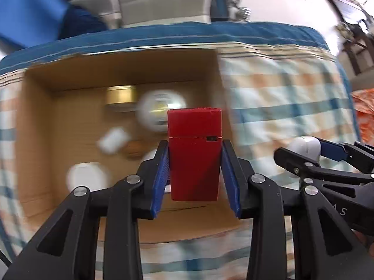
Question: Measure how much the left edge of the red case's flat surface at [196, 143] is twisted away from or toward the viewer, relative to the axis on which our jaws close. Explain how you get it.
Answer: Normal (right, down, forward): (-0.05, 0.30, -0.95)
Line between the fingertips: (1.00, 0.01, -0.02)
Result: away by 1°

